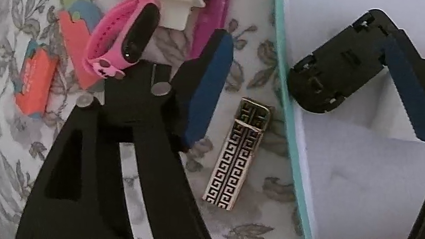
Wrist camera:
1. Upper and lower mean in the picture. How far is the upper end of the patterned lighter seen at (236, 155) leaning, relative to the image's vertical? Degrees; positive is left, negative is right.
-23
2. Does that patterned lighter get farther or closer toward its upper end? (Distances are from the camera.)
closer
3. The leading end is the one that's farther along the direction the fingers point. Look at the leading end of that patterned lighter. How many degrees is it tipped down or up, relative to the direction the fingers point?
up by 45 degrees
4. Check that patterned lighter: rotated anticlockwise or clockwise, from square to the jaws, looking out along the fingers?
clockwise
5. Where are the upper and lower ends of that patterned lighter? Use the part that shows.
(259, 102) and (214, 206)
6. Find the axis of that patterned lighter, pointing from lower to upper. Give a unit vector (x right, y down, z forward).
[0.40, -0.90, -0.17]
